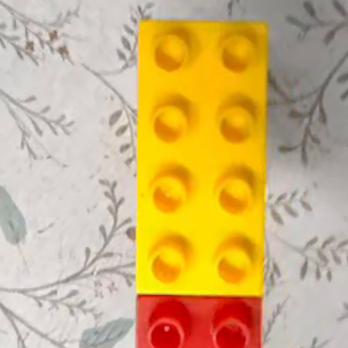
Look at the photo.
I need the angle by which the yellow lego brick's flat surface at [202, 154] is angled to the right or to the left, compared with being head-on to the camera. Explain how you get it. Normal (right, down, forward): [0.03, 0.18, -0.98]
Result: 4° right.
